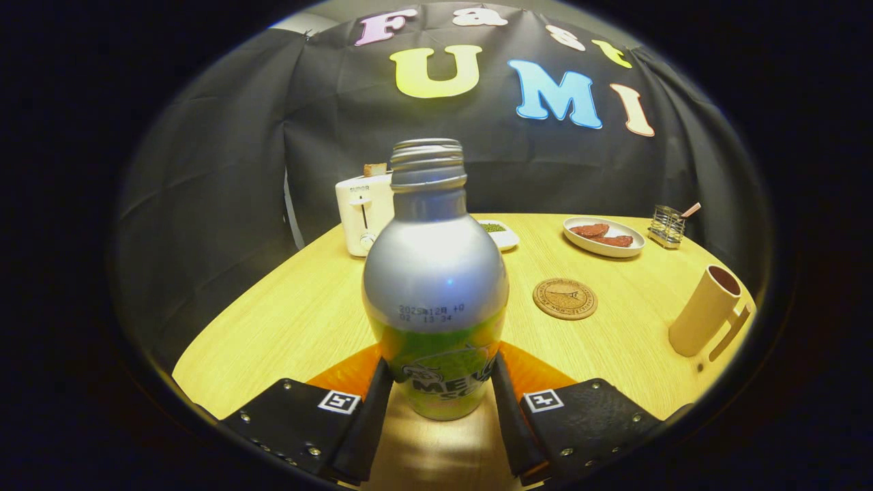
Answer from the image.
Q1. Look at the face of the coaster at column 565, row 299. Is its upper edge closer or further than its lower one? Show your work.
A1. Normal (right, down, forward): [-0.07, -0.89, -0.45]
Result: further

